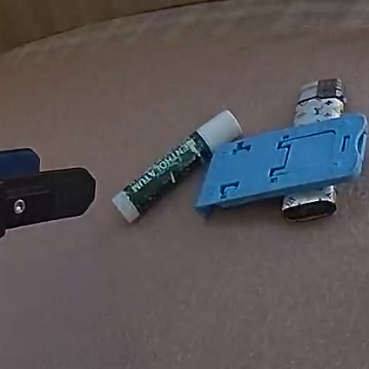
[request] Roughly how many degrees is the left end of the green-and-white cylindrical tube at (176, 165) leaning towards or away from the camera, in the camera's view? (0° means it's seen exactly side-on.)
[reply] Towards the camera by 4 degrees.
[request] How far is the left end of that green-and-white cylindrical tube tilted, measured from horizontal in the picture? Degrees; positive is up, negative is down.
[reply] -39
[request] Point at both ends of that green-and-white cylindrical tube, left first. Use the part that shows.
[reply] (120, 214) and (236, 119)
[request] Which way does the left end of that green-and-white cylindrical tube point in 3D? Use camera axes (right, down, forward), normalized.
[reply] x=-0.78, y=0.62, z=-0.05
